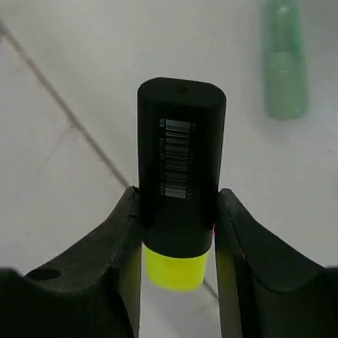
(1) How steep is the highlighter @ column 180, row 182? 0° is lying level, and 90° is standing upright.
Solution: 10°
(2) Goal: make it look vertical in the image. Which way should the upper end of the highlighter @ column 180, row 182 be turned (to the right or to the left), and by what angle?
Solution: Turn it 1° left
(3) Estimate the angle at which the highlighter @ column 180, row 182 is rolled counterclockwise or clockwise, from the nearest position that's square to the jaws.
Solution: 1° CW
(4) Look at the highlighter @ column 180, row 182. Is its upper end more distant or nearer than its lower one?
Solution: Nearer
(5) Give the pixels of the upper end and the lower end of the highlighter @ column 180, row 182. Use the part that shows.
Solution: column 181, row 78 and column 178, row 291
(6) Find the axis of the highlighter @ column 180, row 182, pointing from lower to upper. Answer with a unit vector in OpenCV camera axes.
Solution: [-0.01, -0.75, -0.67]
